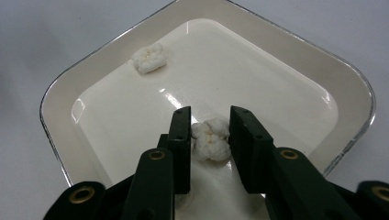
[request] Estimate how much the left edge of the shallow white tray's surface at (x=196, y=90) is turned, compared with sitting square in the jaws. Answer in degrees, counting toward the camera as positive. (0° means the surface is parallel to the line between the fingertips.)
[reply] -9
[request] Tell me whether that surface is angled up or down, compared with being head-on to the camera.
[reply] Up.
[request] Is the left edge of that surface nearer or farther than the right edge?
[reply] Farther.
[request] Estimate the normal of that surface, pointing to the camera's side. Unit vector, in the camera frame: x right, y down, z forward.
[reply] (-0.15, -0.49, -0.86)
